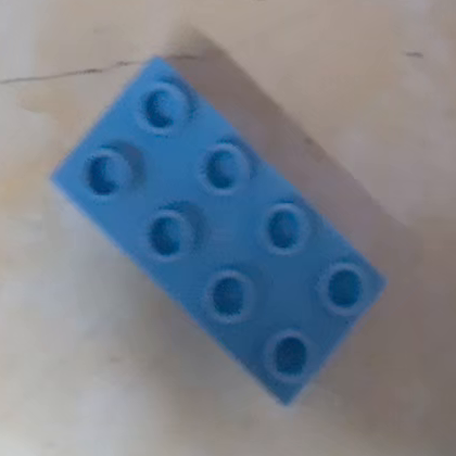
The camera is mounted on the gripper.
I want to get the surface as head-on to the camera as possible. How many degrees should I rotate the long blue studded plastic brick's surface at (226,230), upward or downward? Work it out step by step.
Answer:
Normal (right, down, forward): x=0.18, y=0.06, z=-0.98
Result: turn it upward by 4°
